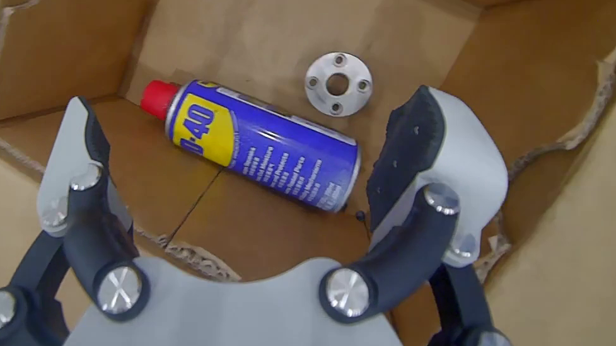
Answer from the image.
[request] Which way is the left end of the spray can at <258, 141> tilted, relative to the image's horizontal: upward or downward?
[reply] upward
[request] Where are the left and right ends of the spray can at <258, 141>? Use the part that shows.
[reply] <166, 101> and <354, 183>
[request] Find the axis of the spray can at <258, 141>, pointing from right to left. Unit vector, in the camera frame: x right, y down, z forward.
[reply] (-0.92, -0.38, -0.09)
